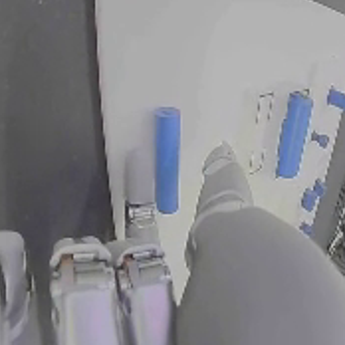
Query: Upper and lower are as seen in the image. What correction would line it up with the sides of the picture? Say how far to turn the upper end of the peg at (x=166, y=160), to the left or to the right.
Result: turn it 2 degrees left
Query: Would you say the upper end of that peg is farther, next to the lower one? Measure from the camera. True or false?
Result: false
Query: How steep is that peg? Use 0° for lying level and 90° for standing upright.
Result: 1 degree
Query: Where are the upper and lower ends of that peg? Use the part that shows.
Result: (x=168, y=107) and (x=165, y=213)
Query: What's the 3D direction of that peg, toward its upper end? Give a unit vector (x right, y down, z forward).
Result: [0.04, -0.89, -0.46]
